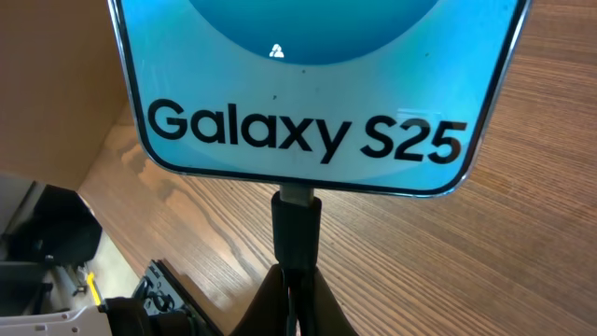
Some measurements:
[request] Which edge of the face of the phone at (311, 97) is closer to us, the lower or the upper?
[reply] Upper
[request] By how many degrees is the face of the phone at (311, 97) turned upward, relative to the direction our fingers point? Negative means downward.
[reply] -3
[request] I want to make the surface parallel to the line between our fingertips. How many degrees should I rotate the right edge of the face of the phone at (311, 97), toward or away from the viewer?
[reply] Turn it away from the viewer by 6 deg
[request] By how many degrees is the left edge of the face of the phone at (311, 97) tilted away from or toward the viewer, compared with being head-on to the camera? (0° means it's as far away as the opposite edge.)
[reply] Away by 4 deg
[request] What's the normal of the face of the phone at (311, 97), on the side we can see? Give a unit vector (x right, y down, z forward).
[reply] (-0.10, 0.45, -0.89)
